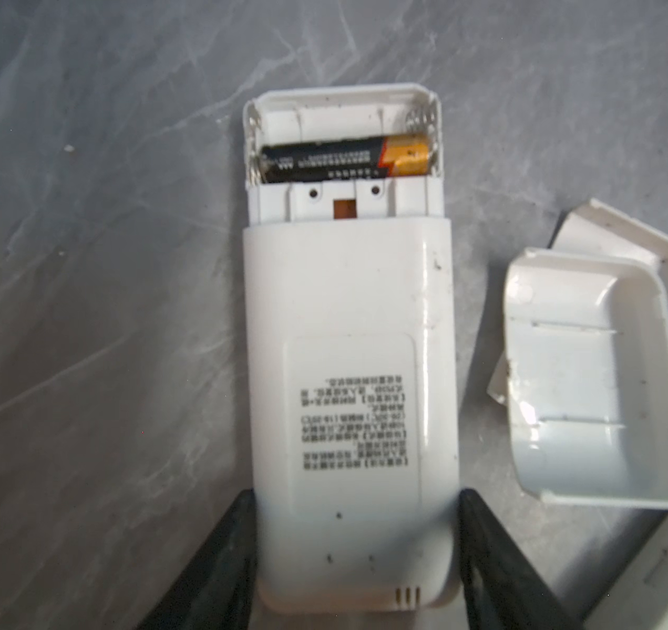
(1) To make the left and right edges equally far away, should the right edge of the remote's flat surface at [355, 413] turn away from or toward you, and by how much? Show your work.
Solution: Normal (right, down, forward): (-0.09, 0.01, -1.00)
Result: Turn it 2° away from me
